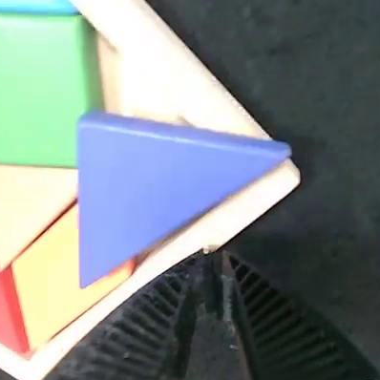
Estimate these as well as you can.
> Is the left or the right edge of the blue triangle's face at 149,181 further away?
the left edge
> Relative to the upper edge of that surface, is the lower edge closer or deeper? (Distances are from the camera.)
deeper
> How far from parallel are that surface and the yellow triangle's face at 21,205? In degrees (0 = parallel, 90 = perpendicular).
4°
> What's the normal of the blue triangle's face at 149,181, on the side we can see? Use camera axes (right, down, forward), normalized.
[-0.15, 0.47, -0.87]
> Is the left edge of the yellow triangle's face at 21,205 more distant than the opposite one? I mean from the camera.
yes
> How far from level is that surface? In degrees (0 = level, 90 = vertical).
1°
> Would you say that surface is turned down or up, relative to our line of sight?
down
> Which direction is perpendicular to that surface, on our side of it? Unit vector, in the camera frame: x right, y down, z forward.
[-0.14, 0.41, -0.90]
